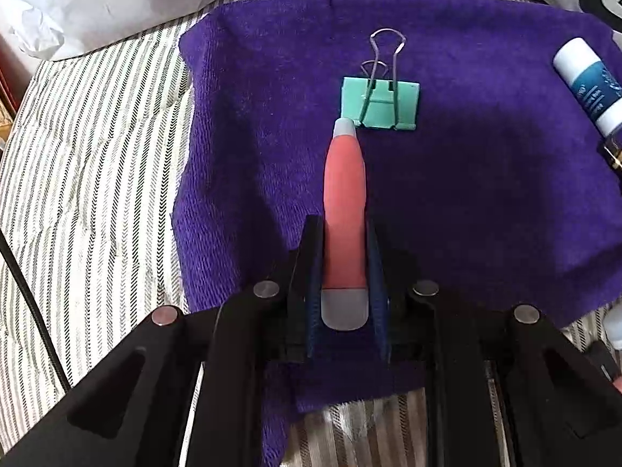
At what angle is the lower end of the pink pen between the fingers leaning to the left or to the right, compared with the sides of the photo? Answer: to the left by 1°
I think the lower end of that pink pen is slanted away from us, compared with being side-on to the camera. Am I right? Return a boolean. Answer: false
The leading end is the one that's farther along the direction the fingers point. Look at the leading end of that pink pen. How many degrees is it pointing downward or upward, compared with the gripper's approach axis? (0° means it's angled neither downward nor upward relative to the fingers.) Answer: upward by 39°
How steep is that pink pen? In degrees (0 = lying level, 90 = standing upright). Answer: 5°
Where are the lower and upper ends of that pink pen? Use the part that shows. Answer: (342, 330) and (345, 118)
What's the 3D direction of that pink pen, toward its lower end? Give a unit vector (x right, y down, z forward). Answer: (-0.06, 0.94, -0.33)
